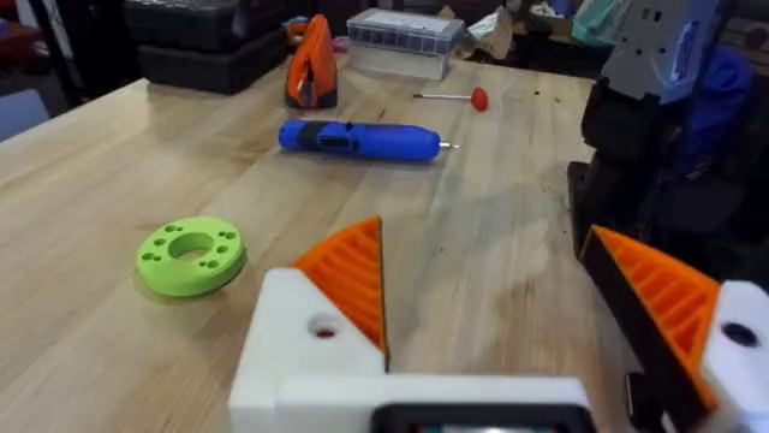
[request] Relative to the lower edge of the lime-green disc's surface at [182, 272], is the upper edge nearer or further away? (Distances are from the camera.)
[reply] further away
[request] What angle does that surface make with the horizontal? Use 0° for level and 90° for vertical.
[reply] 1 deg
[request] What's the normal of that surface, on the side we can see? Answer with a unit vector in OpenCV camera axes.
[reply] (0.05, -0.79, -0.61)
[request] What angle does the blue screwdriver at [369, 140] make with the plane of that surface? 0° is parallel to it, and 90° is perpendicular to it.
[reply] 2 deg
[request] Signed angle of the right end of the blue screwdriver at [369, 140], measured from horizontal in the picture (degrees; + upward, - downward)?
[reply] -3
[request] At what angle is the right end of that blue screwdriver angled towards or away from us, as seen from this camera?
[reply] towards by 7 deg
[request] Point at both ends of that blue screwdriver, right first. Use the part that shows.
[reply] [458, 146] and [279, 135]
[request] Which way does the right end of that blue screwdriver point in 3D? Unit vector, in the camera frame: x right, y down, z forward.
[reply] (0.99, 0.07, -0.08)
